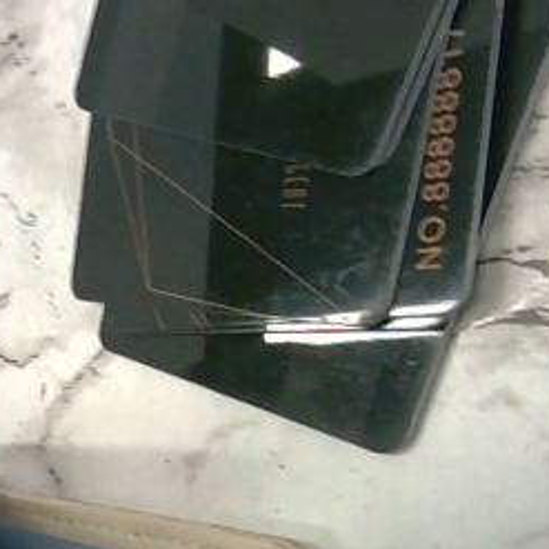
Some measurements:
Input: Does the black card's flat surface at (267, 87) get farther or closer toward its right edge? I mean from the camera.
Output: Closer
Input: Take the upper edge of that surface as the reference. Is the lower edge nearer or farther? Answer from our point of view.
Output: Nearer
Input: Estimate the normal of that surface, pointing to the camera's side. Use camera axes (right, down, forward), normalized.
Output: x=-0.58, y=-0.09, z=-0.81
